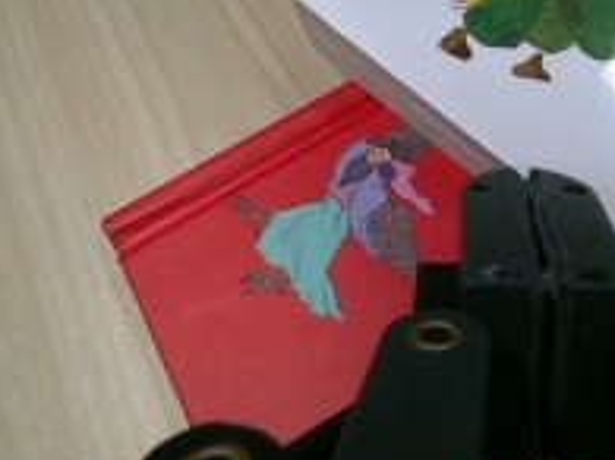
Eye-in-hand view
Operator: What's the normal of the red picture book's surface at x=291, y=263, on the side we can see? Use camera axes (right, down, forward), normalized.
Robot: (-0.26, -0.43, -0.87)
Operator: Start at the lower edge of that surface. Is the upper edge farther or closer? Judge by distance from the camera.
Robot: farther
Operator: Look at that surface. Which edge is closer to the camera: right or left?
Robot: right
